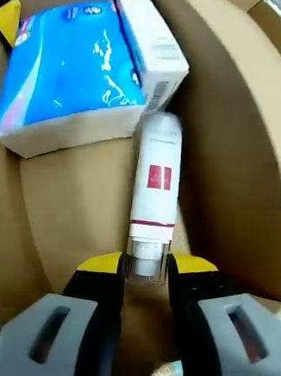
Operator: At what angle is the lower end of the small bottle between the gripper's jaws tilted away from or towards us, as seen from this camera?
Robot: Towards by 4 deg.
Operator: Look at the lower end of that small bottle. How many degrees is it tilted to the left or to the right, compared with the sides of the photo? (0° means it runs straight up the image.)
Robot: Left by 7 deg.
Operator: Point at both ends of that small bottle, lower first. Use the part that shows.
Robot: (143, 283) and (164, 112)
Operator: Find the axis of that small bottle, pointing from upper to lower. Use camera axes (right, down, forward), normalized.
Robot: x=-0.13, y=0.99, z=-0.10
